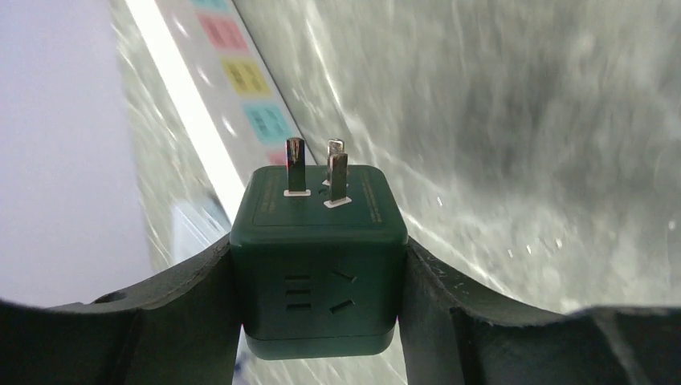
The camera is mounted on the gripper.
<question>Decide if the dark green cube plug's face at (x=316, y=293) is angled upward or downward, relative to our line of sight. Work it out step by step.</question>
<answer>Normal (right, down, forward): [0.07, 0.46, -0.89]
Result: downward</answer>
